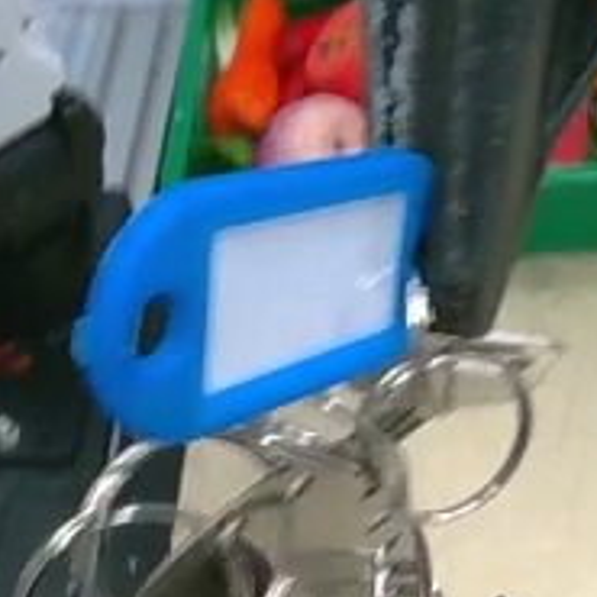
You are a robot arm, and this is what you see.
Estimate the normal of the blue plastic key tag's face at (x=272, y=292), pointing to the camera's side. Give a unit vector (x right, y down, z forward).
(0.78, 0.20, -0.59)
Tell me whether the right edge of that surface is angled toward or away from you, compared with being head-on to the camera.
away
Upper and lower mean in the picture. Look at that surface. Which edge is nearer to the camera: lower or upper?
upper
